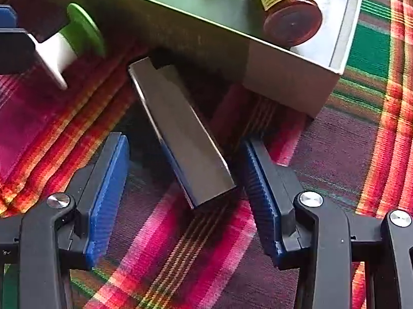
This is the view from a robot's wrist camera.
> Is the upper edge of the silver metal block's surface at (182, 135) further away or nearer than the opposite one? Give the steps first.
Normal (right, down, forward): (0.01, -0.34, -0.94)
Result: further away
